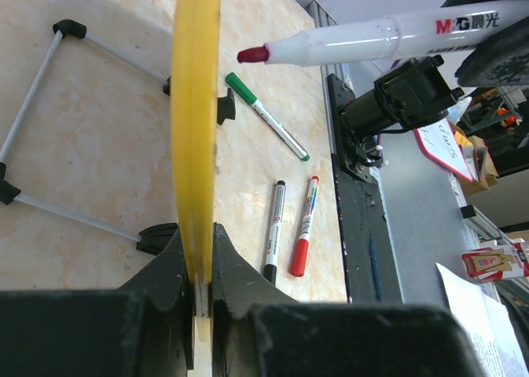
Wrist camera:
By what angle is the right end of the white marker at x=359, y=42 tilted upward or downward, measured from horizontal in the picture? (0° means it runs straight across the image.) 7° upward
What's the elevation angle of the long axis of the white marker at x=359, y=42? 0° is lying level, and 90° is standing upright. 39°
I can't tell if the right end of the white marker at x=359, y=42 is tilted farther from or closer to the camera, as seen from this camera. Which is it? Farther from the camera
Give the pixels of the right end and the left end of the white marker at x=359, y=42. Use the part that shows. x=526, y=22 and x=237, y=56
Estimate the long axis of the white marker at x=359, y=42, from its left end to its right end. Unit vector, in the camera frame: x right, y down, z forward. [0.97, -0.13, 0.21]
